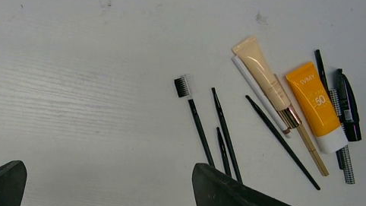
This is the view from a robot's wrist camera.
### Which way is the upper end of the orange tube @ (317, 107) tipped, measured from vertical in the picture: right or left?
left

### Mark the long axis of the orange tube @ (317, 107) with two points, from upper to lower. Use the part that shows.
(297, 66) and (338, 151)

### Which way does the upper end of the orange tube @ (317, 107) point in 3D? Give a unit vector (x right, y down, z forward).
(-0.45, -0.89, -0.05)

